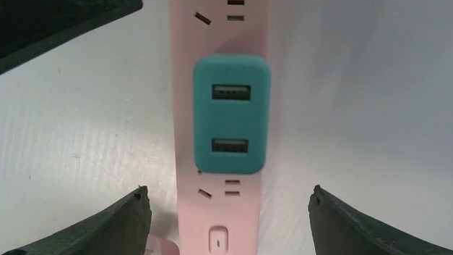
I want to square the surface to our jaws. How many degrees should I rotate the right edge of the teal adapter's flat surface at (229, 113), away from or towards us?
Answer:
0 deg
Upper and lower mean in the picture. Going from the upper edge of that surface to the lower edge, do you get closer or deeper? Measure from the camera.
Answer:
deeper
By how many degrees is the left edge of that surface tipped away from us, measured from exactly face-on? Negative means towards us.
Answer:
1
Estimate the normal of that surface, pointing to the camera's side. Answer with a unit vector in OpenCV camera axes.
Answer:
[-0.02, 0.22, -0.98]
